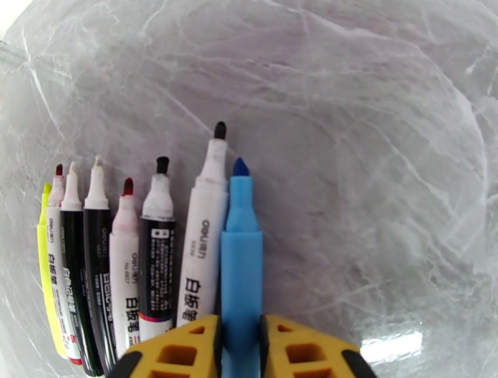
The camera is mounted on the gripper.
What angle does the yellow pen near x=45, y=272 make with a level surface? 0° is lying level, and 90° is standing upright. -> 2 deg.
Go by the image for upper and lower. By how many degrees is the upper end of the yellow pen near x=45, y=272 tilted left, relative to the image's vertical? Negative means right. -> 6
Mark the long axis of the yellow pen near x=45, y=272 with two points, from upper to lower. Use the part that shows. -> x=43, y=182 and x=63, y=358
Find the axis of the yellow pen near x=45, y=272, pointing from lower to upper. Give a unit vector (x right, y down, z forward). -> (0.02, -1.00, 0.09)
